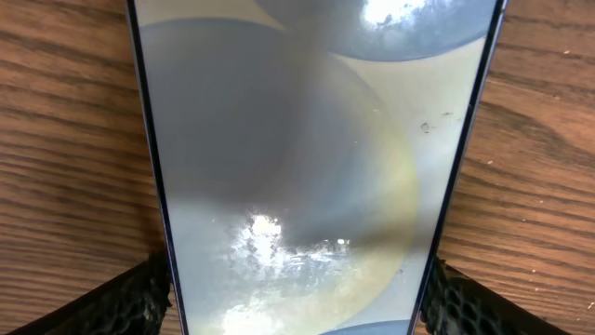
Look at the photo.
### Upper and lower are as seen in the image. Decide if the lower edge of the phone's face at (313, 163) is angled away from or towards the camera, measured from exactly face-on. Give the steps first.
Normal (right, down, forward): x=0.03, y=0.42, z=-0.91
Result: away

